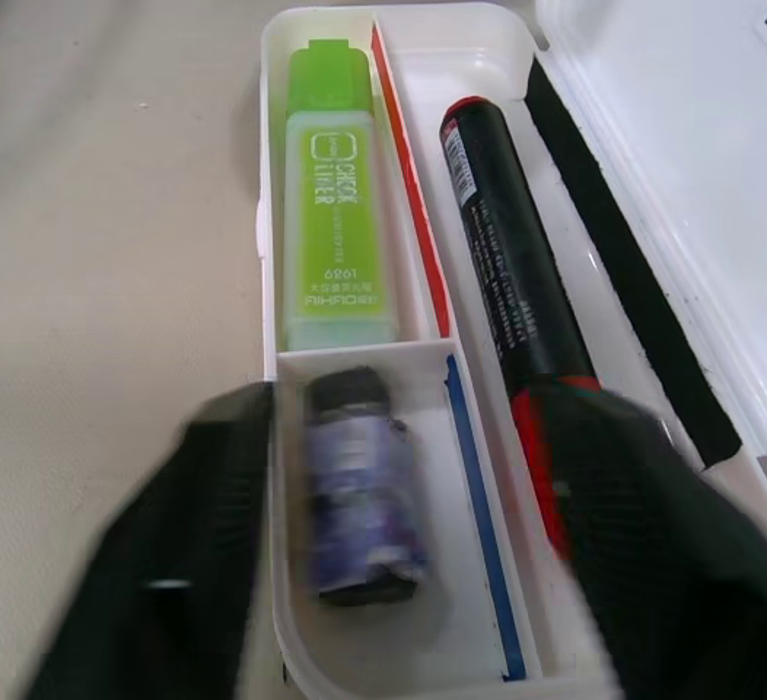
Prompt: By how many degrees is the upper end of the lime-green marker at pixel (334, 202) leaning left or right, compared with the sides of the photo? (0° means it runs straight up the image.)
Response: left by 1°

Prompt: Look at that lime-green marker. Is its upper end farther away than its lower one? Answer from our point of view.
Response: yep

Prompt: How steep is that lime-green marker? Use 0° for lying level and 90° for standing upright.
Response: 0°

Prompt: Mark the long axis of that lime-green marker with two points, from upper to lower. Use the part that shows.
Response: (331, 40) and (338, 347)

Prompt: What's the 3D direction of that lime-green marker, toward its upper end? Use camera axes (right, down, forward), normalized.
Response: (-0.06, -0.87, 0.50)

